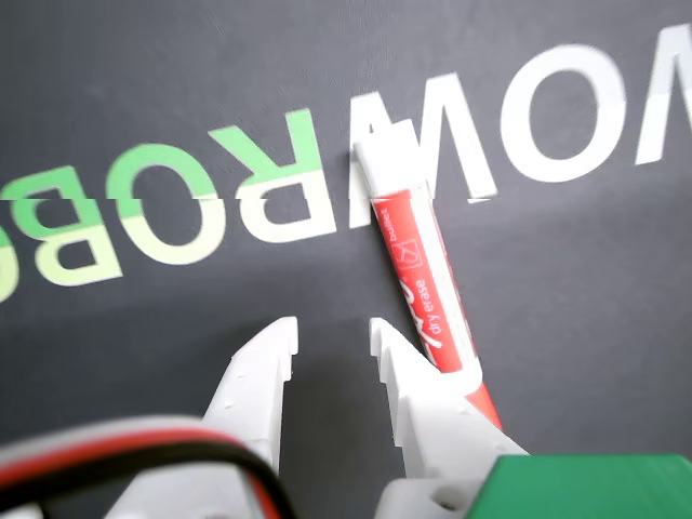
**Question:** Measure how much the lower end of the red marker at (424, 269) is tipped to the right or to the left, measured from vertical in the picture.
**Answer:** Right by 19 deg.

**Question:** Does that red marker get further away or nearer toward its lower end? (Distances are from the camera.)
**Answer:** Further away.

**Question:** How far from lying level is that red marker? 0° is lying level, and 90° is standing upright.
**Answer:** 1 deg.

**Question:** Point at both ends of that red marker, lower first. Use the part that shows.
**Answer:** (481, 430) and (376, 131)

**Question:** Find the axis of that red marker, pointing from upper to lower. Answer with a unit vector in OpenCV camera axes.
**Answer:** (0.36, 0.92, 0.17)

